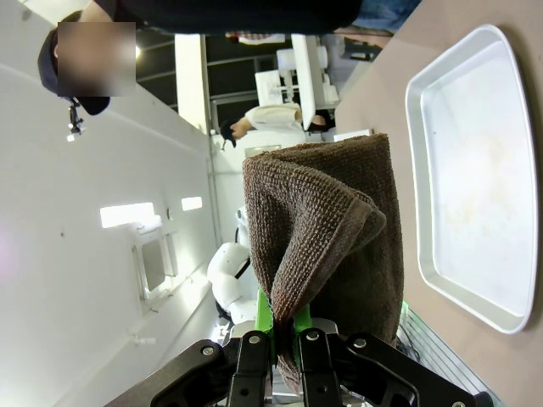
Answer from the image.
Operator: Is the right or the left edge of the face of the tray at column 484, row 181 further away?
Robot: The left edge.
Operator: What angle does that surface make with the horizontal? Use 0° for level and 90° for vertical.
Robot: 1°.
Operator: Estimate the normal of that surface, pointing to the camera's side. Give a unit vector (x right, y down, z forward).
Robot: (-0.99, 0.11, 0.02)
